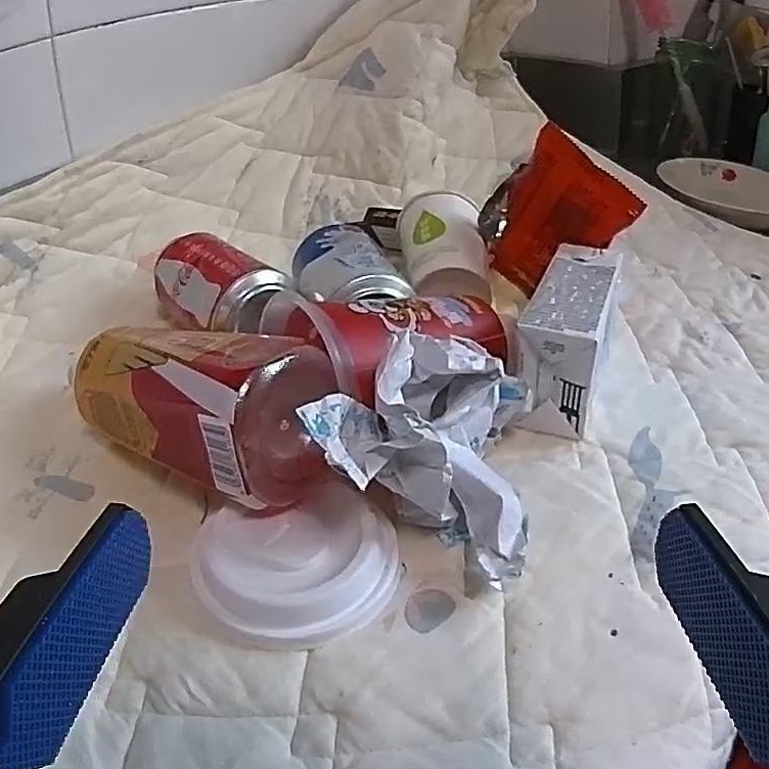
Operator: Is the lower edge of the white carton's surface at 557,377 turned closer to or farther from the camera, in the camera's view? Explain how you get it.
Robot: Normal (right, down, forward): (-0.44, 0.56, -0.70)
Result: Farther
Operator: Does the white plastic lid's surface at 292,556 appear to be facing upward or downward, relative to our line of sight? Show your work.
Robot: Normal (right, down, forward): (-0.02, -0.76, -0.65)
Result: Up
